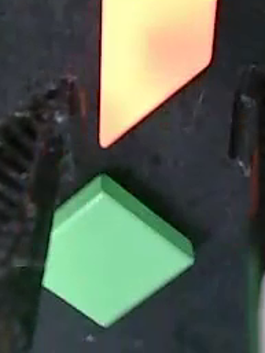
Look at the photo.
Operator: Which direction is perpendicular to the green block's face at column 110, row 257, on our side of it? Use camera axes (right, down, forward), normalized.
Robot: (0.02, 0.62, -0.79)
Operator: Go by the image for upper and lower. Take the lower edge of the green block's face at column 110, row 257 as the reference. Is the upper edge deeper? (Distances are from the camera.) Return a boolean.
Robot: false
